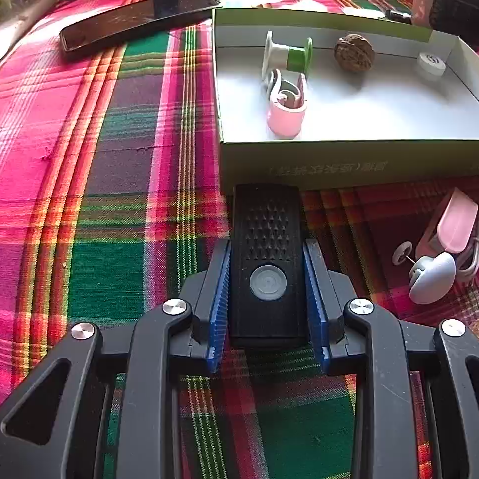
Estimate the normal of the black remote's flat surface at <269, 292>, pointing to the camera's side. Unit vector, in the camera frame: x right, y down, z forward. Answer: x=-0.07, y=-0.38, z=-0.92
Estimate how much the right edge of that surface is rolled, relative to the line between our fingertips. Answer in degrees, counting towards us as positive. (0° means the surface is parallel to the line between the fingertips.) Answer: 1
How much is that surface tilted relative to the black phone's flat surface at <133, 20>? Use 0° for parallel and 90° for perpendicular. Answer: 6 deg
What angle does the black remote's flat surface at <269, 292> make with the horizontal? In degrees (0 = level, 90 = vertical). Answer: 7 deg
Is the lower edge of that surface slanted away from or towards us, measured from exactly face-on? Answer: Towards
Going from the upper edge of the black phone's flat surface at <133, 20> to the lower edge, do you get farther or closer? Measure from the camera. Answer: Closer
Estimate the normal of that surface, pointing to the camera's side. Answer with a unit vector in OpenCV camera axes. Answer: x=0.02, y=-0.44, z=-0.90
